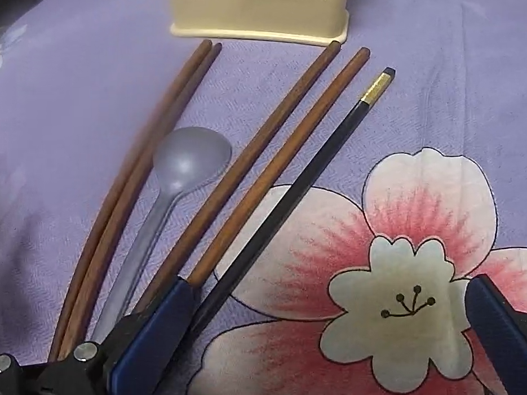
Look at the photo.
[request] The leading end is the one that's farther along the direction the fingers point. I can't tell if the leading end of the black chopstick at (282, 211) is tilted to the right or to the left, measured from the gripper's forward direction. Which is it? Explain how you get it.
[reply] Ends: upper (393, 69); lower (175, 353)
Axis, lower to upper (right, down, forward): x=0.58, y=-0.71, z=0.40
Fingers: x=0.18, y=-0.30, z=0.94
Result: right
